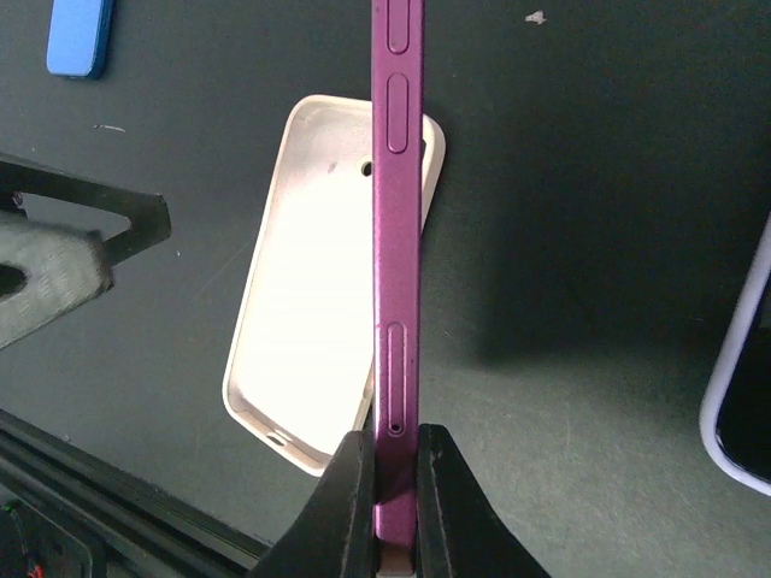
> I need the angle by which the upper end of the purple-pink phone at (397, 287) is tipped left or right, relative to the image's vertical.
1° right
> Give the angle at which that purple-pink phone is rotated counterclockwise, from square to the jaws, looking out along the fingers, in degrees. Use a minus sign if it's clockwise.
-1
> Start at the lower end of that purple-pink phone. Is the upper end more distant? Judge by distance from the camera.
no
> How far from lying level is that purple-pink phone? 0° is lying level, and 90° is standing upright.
6°
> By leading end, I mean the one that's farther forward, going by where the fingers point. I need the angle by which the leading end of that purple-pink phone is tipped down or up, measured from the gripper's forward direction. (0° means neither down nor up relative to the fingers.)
71° up
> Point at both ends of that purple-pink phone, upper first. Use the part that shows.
(399, 0) and (394, 572)
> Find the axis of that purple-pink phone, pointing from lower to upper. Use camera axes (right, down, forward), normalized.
x=0.01, y=-0.99, z=-0.12
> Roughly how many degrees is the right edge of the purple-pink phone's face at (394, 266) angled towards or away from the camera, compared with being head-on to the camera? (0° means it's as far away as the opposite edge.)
0°
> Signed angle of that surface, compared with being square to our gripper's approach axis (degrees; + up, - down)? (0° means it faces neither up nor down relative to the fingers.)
18
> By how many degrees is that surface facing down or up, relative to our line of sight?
5° down
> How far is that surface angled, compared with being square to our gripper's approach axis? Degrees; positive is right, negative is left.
0
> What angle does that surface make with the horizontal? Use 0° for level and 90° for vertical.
32°
